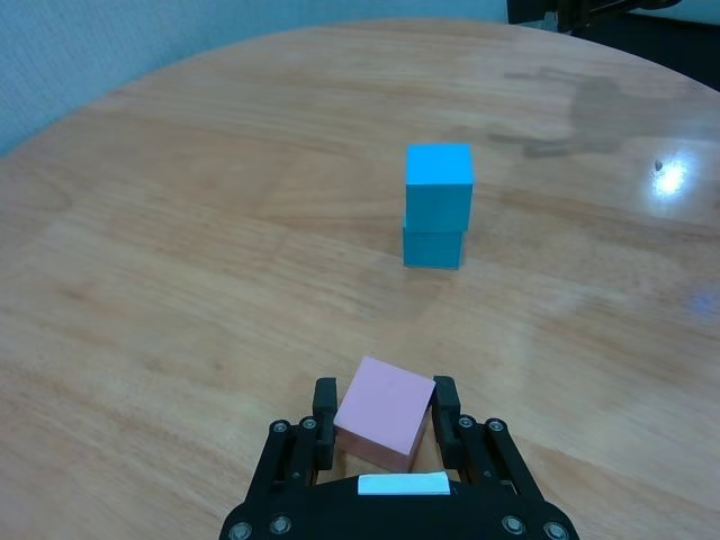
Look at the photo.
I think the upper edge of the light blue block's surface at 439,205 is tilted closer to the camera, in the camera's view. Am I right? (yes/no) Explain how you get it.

Normal (right, down, forward): (-0.11, 0.79, -0.61)
Result: yes

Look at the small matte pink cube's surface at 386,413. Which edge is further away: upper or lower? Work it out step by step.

Normal (right, down, forward): (-0.01, -0.63, -0.78)
Result: upper

